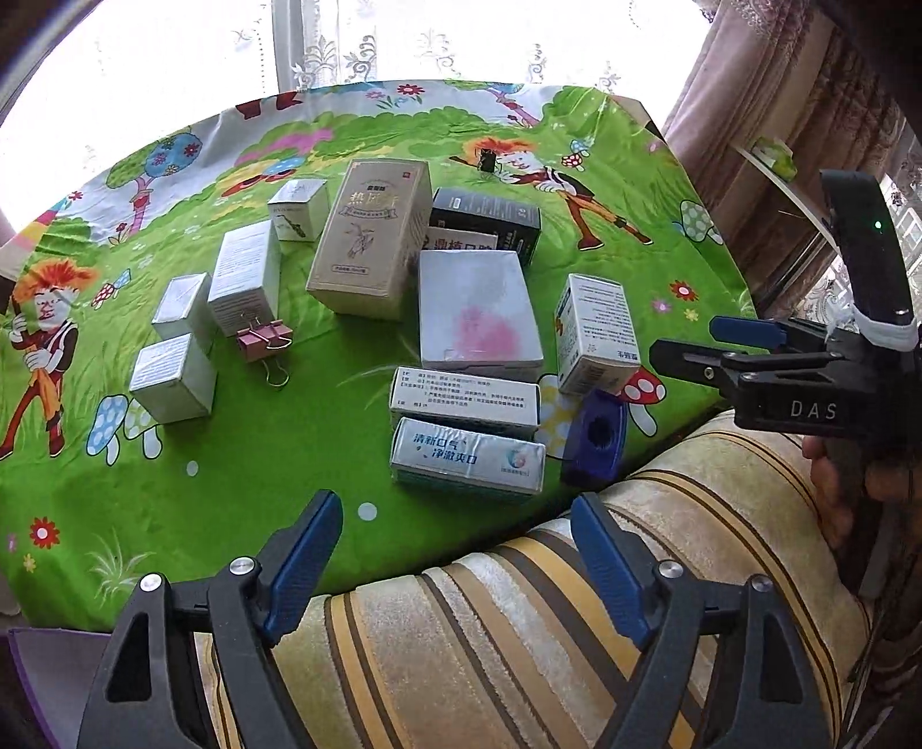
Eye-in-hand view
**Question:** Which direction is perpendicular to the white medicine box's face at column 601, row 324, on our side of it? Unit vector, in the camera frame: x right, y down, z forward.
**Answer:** x=0.07, y=-0.52, z=-0.85

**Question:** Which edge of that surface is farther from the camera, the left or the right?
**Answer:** Right.

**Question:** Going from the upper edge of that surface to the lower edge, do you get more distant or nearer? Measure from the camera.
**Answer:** Nearer.

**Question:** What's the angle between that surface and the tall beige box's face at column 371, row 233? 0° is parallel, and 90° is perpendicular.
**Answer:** 26 degrees.

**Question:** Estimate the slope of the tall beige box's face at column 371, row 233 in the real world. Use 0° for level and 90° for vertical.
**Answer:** 26 degrees.

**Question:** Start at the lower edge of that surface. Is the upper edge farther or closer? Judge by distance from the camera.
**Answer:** Farther.

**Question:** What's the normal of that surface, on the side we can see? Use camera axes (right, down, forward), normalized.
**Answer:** x=0.01, y=-0.10, z=-0.99

